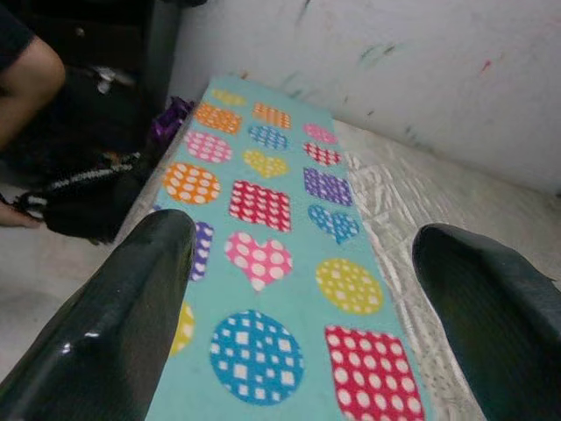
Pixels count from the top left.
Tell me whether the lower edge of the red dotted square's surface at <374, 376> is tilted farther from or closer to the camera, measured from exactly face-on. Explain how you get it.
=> Normal (right, down, forward): (0.34, -0.77, -0.54)
Result: Closer
